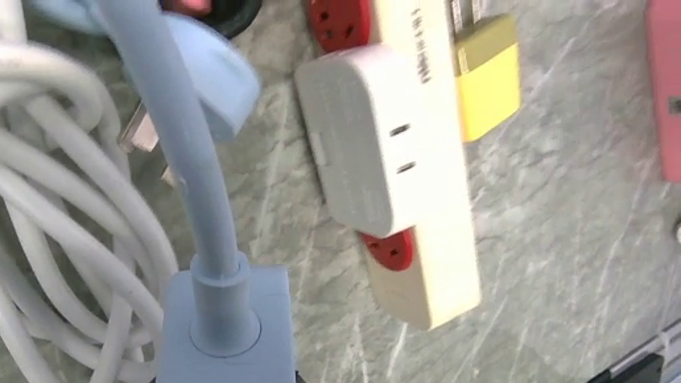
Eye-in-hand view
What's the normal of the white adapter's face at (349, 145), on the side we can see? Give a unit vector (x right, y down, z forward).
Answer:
x=-0.83, y=0.34, z=-0.44
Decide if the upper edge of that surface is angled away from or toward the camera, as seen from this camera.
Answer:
toward
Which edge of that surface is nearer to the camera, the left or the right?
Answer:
right
